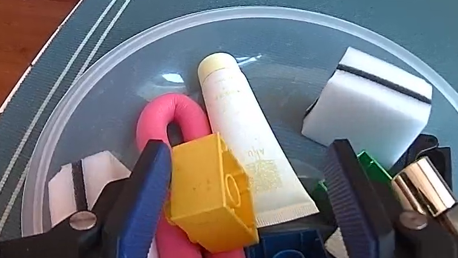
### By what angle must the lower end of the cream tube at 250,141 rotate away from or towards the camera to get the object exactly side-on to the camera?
turn it 32° away from the camera

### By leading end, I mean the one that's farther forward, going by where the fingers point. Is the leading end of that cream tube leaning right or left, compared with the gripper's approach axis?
left

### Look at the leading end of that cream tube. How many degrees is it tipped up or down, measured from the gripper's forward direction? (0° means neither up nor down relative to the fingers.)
28° up

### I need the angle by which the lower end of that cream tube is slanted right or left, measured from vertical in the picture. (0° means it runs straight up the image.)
27° right

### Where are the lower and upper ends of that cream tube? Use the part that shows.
293,225 and 208,56

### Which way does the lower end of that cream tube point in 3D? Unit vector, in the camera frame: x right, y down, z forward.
[0.35, 0.76, -0.54]

